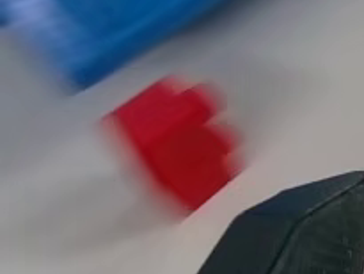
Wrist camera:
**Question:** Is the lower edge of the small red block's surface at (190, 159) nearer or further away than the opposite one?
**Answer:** Further away.

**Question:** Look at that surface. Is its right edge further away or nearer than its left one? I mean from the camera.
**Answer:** Further away.

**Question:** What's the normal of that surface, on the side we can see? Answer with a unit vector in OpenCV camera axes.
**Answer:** [0.44, 0.46, -0.77]

